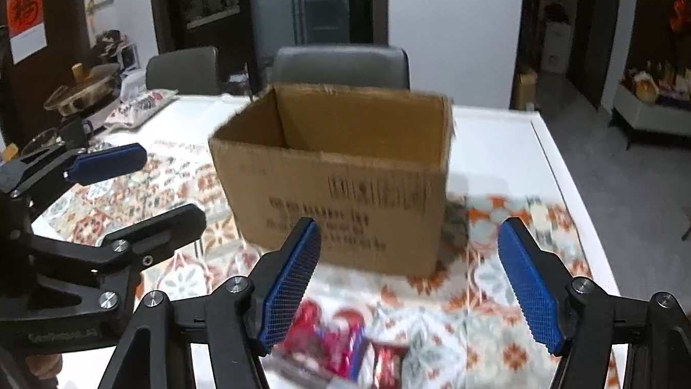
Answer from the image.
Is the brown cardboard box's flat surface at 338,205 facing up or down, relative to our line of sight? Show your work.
Normal (right, down, forward): (-0.31, 0.65, -0.69)
Result: Down
